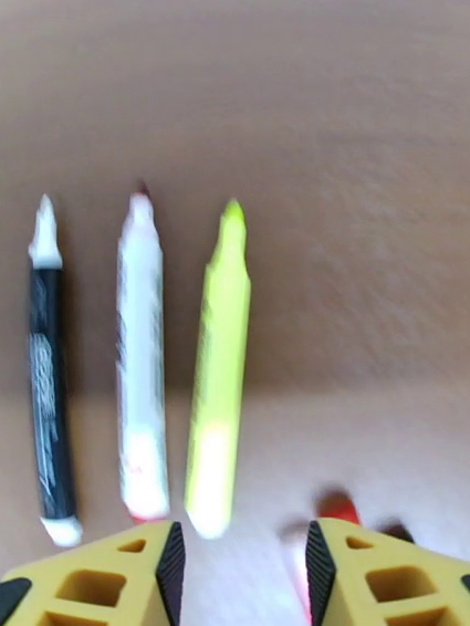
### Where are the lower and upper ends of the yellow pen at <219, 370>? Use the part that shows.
<207, 538> and <234, 200>

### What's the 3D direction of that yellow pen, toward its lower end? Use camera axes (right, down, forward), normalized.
[-0.08, 0.99, -0.09]

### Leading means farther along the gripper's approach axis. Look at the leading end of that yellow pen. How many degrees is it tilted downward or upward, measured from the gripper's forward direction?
upward by 56 deg

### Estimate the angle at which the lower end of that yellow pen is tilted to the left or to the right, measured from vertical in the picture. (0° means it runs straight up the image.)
to the left by 4 deg

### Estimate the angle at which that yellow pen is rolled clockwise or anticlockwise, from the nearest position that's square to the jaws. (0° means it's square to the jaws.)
clockwise by 5 deg

